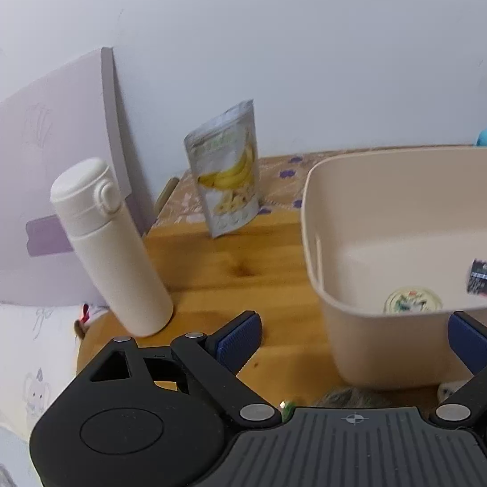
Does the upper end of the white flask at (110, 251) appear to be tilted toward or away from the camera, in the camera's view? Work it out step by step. Ends: upper (77, 163); lower (155, 334)
Axis, lower to upper (right, down, forward): x=-0.16, y=-0.78, z=-0.60
Result: Toward.
